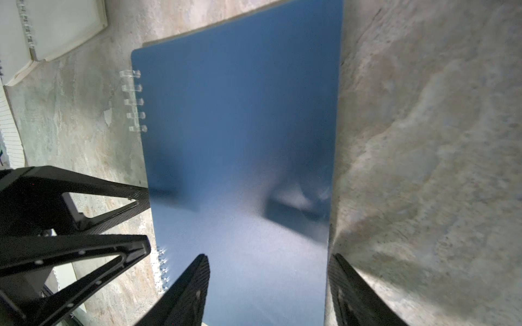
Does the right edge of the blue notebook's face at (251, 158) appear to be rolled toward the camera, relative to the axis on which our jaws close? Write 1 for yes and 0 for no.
1

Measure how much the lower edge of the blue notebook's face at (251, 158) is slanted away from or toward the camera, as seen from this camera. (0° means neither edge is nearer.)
away by 14 degrees

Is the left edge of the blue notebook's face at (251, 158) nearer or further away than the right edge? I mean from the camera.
further away

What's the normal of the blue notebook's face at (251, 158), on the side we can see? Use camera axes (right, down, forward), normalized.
[-0.45, 0.23, -0.86]

